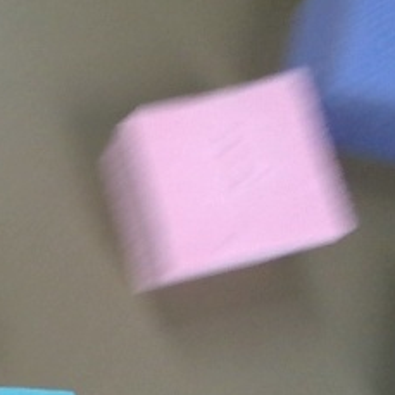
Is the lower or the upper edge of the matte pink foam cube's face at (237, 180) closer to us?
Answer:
the lower edge
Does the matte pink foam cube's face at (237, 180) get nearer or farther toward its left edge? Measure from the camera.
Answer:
nearer
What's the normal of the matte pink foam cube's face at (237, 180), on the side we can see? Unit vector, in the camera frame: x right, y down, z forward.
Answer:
x=0.24, y=-0.20, z=-0.95
